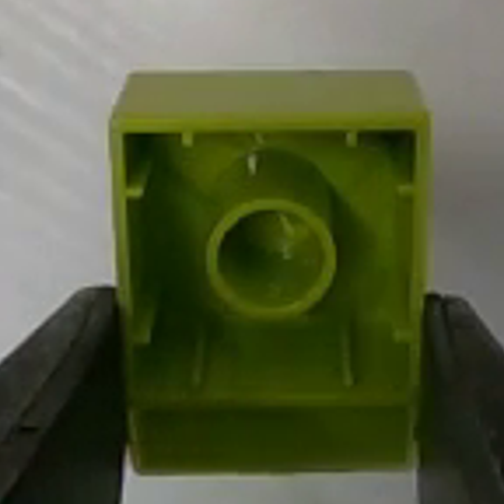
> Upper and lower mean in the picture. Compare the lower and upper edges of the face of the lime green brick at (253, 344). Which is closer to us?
upper
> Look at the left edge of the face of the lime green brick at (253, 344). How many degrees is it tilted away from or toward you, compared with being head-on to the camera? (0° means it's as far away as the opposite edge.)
3° away
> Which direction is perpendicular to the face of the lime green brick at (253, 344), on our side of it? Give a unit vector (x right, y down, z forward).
x=-0.05, y=0.29, z=-0.96
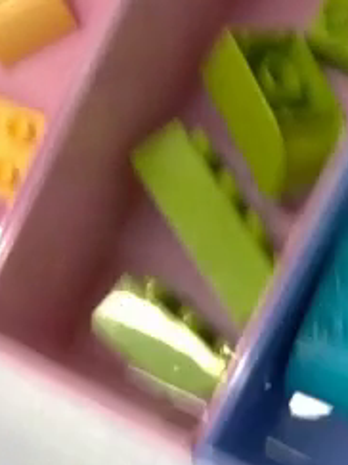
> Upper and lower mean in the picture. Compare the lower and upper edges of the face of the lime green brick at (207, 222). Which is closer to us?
lower
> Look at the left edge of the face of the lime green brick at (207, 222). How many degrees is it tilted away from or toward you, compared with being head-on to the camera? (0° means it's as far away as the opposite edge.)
11° away
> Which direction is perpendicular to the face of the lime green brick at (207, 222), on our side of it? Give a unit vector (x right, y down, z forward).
x=-0.22, y=-0.25, z=-0.94
